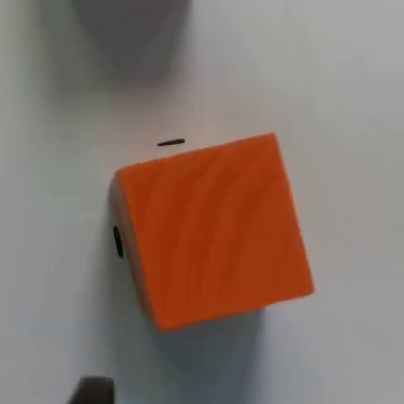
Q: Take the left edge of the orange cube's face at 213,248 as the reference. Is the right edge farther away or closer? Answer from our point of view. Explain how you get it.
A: Normal (right, down, forward): x=0.15, y=-0.14, z=-0.98
Result: Farther away
